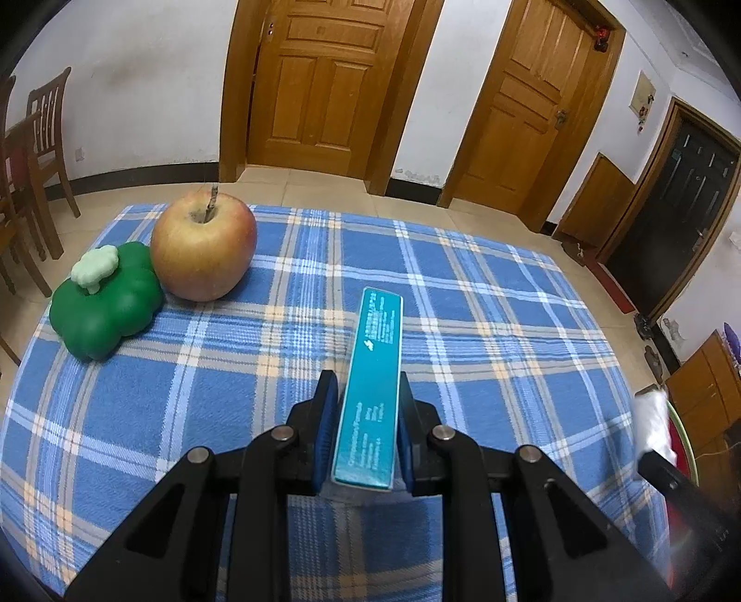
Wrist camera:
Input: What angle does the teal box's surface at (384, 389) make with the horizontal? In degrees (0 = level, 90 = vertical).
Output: 5°
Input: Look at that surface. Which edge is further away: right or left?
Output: The right edge
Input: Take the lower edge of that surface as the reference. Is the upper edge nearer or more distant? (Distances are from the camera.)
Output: More distant
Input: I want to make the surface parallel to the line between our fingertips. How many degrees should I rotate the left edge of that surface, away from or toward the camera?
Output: Turn it away from the camera by 8°
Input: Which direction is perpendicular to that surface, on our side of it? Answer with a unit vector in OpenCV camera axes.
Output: [0.15, -0.74, -0.66]
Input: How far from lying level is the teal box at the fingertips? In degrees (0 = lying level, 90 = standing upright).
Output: 3°
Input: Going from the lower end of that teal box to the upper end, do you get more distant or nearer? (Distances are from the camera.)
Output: More distant
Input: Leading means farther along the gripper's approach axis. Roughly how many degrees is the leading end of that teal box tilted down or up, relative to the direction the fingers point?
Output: Up by 27°
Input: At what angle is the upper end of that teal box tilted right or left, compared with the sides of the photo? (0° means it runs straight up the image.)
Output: Right by 6°
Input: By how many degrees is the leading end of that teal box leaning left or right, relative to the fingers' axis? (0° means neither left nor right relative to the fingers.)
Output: Right by 7°
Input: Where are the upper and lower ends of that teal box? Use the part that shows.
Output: (382, 288) and (361, 488)
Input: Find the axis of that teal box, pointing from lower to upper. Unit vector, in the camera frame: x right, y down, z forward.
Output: [0.09, -0.65, 0.75]
